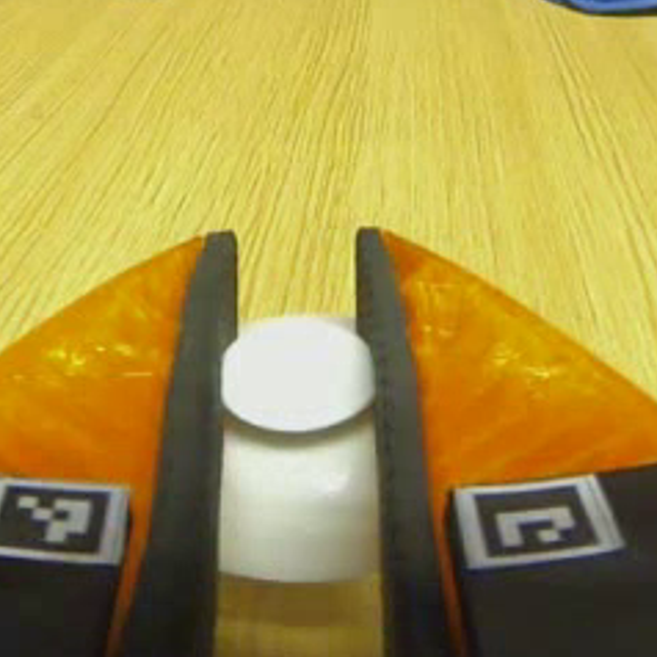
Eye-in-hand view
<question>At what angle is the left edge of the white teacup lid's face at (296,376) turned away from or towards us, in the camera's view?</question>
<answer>towards us by 1 degree</answer>
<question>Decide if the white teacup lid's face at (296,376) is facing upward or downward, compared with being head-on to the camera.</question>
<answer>upward</answer>
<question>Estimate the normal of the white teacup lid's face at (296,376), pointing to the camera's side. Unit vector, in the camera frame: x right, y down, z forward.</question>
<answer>(0.02, -0.70, -0.72)</answer>
